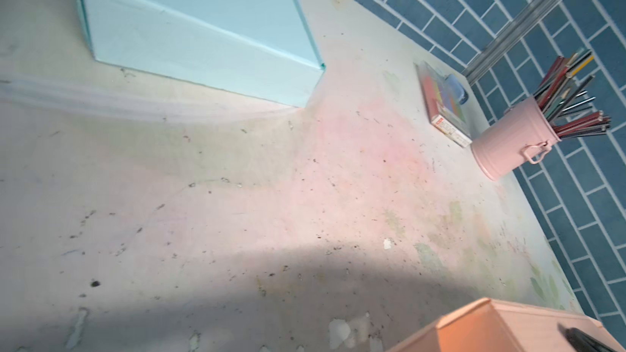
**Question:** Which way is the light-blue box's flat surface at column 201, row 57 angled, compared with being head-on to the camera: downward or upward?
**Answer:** down

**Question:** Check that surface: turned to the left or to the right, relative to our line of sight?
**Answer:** right

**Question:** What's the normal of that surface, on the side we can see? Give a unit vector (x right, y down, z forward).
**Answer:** x=0.33, y=0.81, z=-0.49

